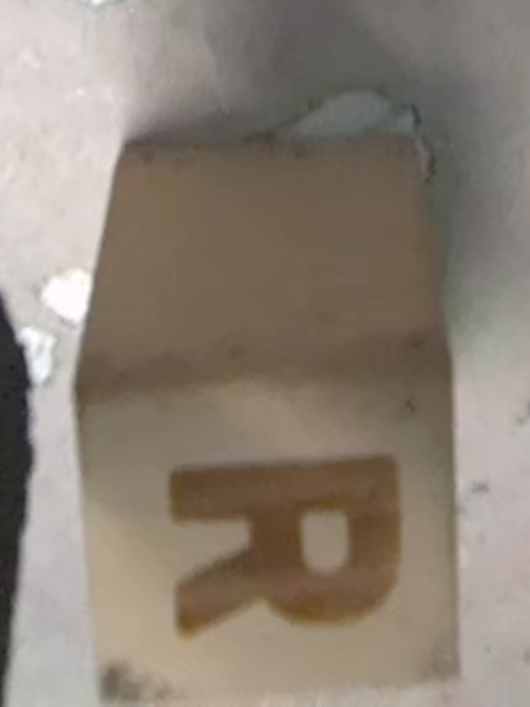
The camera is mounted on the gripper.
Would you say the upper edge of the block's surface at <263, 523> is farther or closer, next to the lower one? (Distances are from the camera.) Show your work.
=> Normal (right, down, forward): (0.03, 0.62, -0.78)
Result: closer
